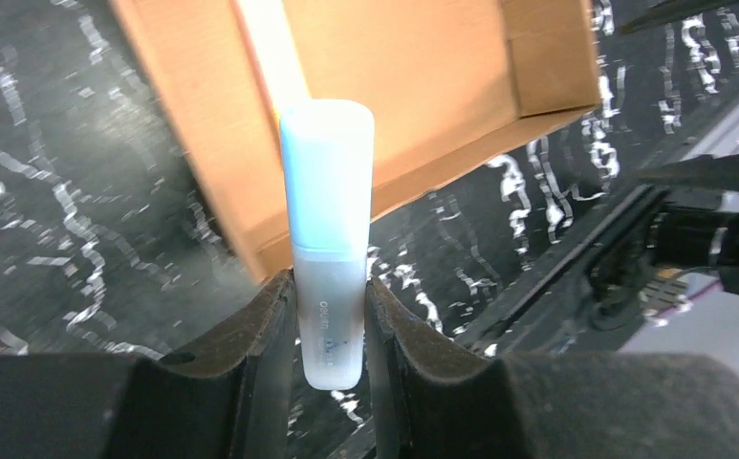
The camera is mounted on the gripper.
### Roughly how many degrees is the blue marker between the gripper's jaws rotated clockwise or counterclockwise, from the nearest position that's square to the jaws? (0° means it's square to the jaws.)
counterclockwise by 1°

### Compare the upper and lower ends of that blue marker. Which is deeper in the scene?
lower

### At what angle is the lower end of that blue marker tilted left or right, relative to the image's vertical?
right by 1°

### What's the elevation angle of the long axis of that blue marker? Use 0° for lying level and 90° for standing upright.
24°

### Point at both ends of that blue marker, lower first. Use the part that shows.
(332,389) and (326,99)

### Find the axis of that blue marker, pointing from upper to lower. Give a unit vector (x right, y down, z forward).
[-0.04, 0.80, 0.59]

